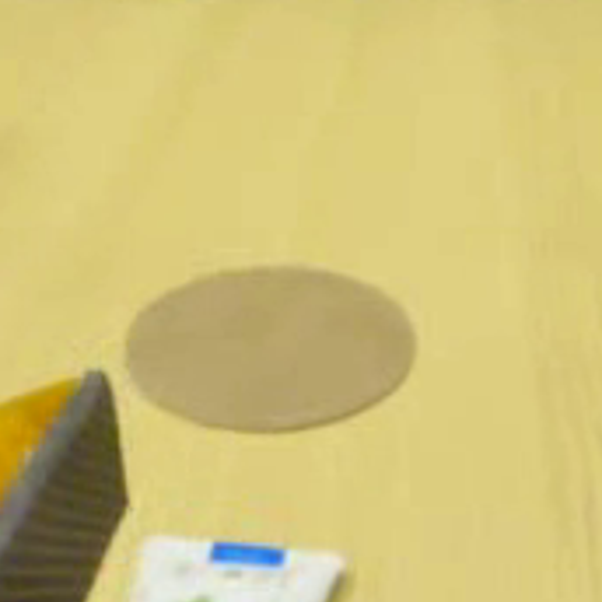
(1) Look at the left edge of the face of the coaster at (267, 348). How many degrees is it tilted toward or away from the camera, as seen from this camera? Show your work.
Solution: Normal (right, down, forward): [-0.06, -0.77, -0.64]
Result: Away from the camera by 7°
